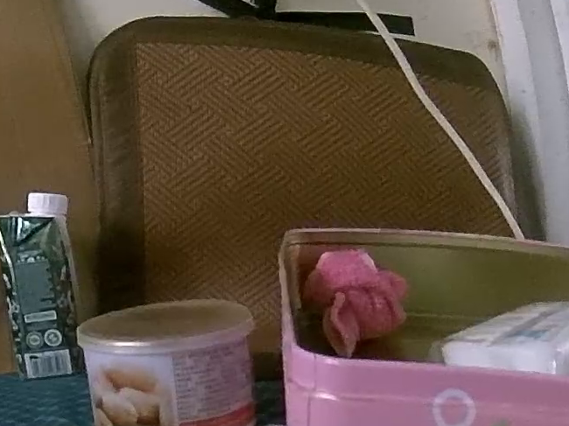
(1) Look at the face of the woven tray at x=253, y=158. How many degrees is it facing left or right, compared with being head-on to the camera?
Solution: 7° right
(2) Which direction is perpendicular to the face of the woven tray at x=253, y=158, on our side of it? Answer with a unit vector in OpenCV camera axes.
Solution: [0.17, -0.01, -0.99]
